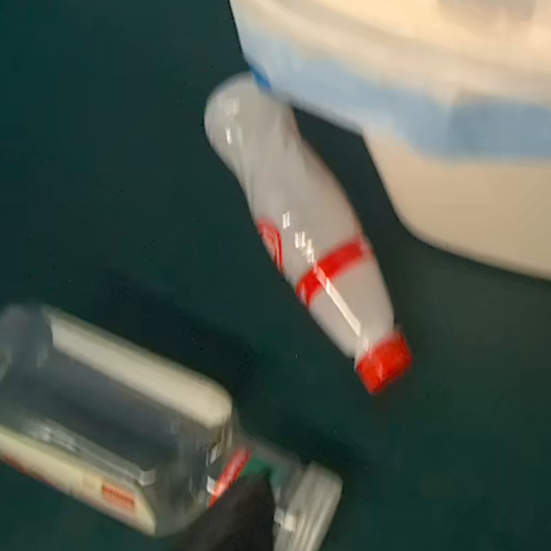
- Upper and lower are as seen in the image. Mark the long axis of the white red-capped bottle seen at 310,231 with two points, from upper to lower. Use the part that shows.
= 225,81 and 394,379
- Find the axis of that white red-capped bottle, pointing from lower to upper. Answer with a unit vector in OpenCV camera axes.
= x=-0.47, y=-0.82, z=0.33
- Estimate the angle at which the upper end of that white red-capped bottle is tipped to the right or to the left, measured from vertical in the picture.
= 30 degrees to the left
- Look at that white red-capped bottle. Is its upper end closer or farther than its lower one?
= farther
